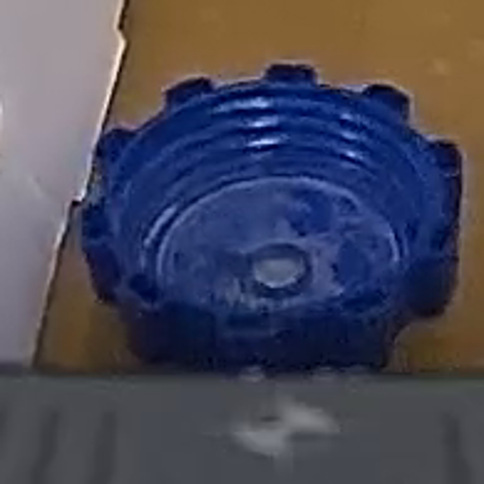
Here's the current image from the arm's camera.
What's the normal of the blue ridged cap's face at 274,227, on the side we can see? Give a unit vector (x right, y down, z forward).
x=0.00, y=-0.62, z=-0.78
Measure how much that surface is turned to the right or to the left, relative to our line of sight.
right by 1 degree
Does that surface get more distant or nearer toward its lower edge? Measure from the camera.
nearer
